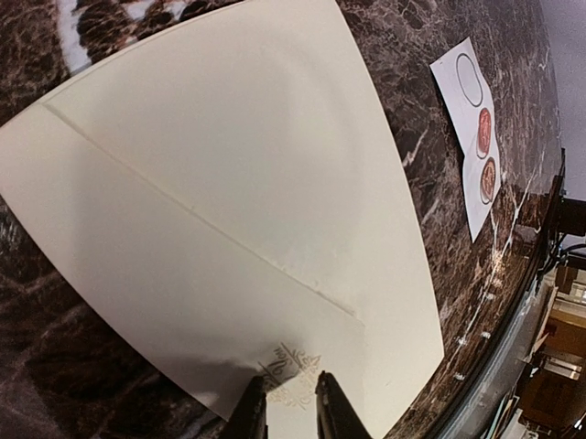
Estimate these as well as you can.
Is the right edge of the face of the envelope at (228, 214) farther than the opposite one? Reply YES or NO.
YES

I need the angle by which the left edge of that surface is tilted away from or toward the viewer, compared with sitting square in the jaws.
toward the viewer by 35°

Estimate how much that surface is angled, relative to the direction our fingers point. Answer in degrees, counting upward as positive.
13

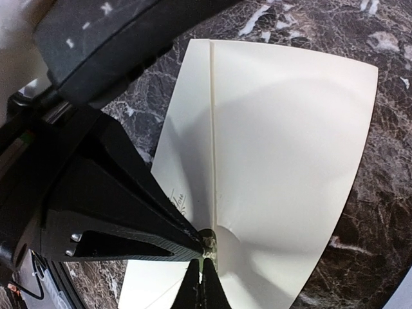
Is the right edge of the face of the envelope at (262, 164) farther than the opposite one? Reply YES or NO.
NO

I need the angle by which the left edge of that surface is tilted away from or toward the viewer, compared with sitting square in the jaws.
away from the viewer by 32°

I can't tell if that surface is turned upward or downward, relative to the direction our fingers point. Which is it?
upward

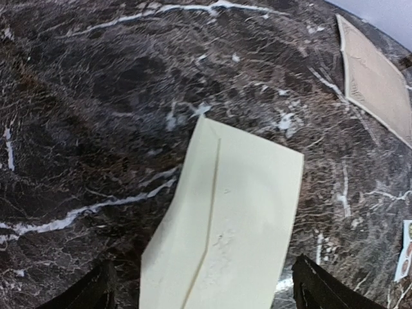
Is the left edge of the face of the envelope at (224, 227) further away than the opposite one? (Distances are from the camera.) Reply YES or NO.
NO

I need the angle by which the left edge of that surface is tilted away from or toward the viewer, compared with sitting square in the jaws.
toward the viewer by 16°

